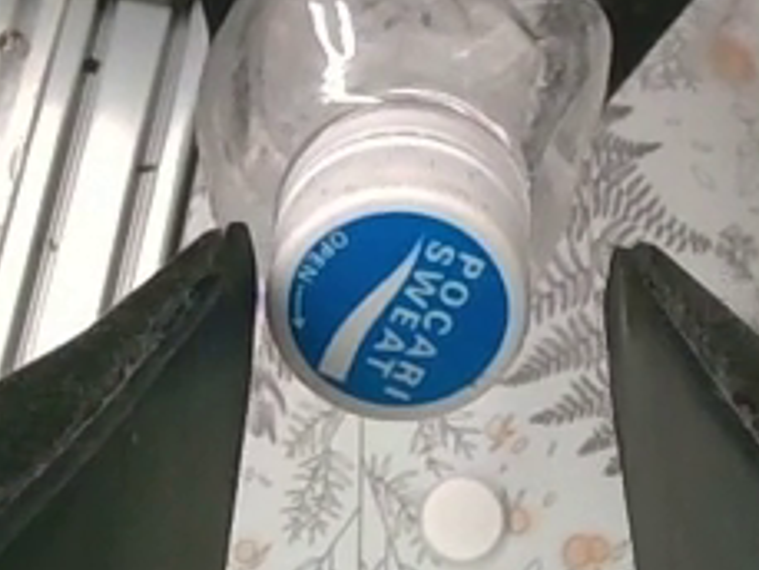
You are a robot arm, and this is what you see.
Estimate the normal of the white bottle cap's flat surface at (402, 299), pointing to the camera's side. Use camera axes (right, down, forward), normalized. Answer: x=-0.04, y=0.51, z=-0.86
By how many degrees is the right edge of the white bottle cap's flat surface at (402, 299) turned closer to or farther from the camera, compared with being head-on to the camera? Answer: closer to the camera by 2 degrees
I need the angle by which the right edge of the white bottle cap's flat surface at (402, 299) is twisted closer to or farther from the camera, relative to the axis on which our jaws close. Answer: 0 degrees
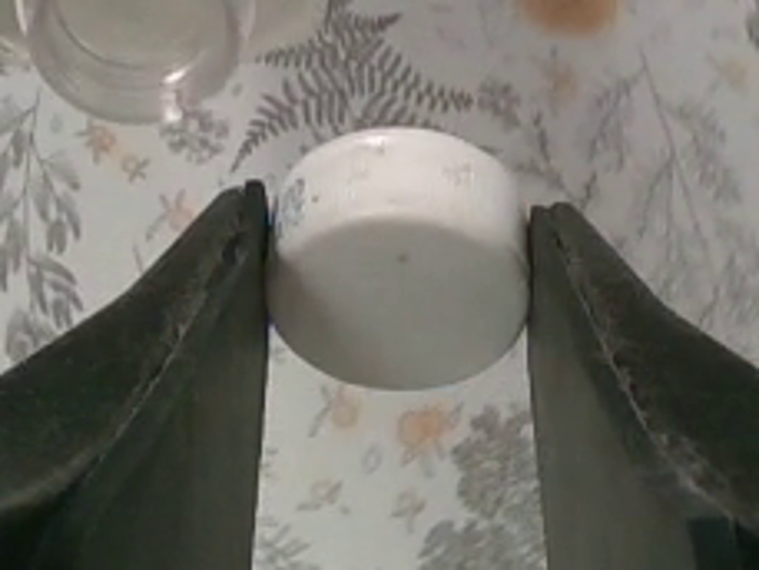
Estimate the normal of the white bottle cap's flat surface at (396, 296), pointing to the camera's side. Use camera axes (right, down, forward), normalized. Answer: x=0.00, y=0.64, z=-0.77
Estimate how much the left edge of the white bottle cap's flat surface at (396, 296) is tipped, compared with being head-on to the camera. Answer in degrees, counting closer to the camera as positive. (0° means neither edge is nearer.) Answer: 1
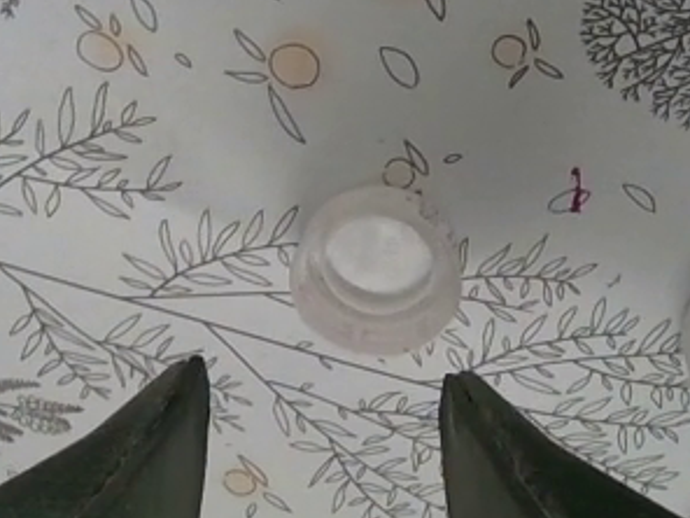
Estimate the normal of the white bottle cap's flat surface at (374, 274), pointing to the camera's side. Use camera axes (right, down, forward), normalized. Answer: x=-0.12, y=0.48, z=-0.87
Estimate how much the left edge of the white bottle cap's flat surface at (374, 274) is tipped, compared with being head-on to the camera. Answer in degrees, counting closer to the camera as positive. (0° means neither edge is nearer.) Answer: -6
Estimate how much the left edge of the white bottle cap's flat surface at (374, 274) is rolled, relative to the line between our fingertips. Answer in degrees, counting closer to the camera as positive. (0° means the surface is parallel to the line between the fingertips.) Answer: -7
